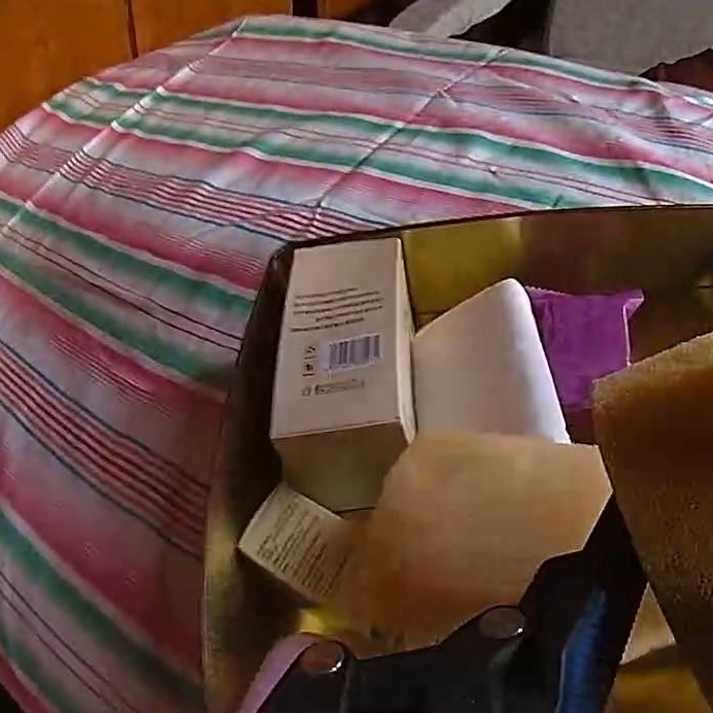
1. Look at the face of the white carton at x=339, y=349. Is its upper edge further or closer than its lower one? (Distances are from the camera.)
further
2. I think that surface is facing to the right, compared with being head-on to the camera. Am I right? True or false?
false
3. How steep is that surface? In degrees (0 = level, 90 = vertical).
0°
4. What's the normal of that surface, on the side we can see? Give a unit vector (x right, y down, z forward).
(-0.24, -0.65, -0.72)
